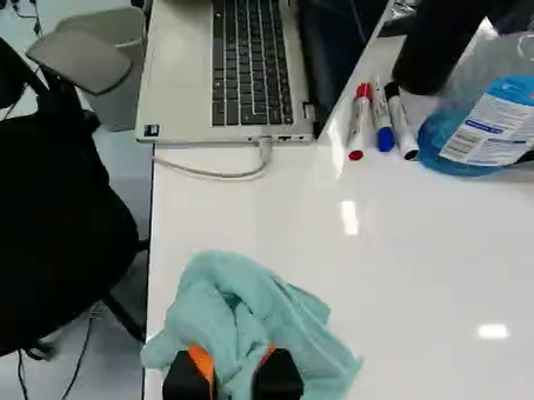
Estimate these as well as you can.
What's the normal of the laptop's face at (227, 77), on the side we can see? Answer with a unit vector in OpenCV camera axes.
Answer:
(0.12, -0.58, -0.81)
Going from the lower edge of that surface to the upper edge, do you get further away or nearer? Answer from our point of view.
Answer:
further away
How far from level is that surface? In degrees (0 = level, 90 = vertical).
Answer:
2 deg
